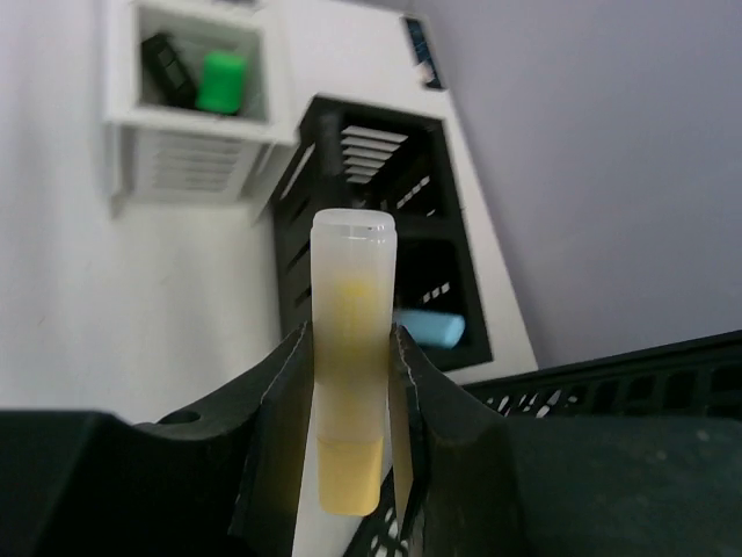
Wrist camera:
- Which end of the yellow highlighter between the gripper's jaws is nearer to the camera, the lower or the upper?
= upper
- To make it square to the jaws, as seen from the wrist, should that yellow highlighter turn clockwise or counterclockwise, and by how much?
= 0°
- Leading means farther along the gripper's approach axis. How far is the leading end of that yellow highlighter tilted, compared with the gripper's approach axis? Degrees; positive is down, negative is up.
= -57
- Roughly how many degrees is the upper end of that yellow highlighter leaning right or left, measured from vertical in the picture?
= 0°
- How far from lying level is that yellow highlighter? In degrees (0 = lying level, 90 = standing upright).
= 33°
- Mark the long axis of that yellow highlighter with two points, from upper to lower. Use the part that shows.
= 350,209 and 350,516
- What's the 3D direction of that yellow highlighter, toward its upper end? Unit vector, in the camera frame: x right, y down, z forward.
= [0.01, -0.96, -0.29]
